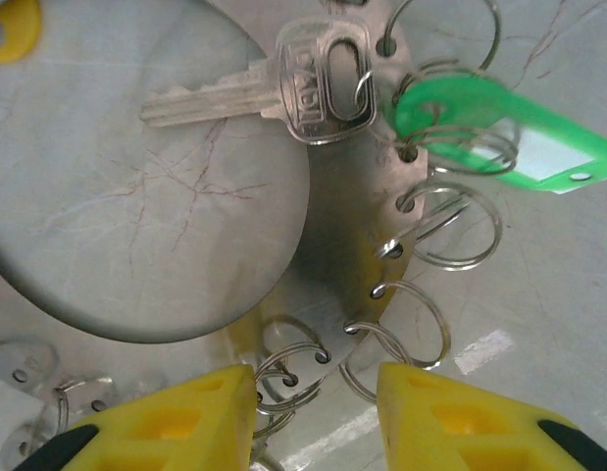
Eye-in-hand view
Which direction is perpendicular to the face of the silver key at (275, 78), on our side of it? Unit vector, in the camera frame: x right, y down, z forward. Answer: [-0.04, 0.24, -0.97]
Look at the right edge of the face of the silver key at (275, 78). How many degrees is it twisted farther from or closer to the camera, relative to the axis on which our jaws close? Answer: 1 deg closer.
